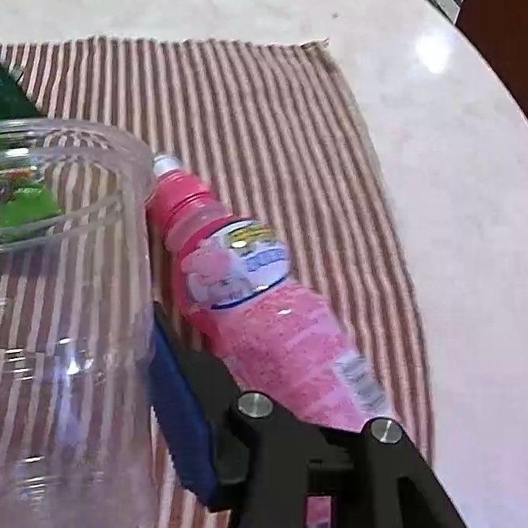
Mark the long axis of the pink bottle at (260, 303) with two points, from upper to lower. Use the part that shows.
(145, 168) and (362, 442)
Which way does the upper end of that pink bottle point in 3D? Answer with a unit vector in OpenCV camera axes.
x=-0.62, y=-0.68, z=0.40
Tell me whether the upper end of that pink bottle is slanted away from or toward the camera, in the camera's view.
Away from the camera
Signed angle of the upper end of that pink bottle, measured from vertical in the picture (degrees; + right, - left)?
-38
